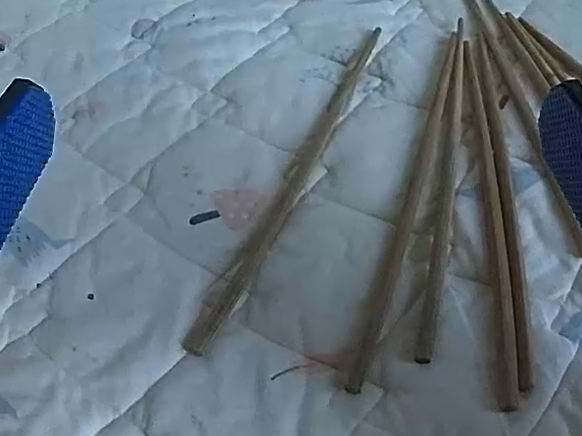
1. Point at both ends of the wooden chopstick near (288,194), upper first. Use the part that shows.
(376,28) and (192,354)
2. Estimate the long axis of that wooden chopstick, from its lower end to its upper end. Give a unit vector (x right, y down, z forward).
x=0.40, y=-0.76, z=0.51
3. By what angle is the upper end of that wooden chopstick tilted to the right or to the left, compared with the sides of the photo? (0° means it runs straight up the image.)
29° right.
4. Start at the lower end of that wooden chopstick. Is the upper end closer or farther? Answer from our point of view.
Farther.
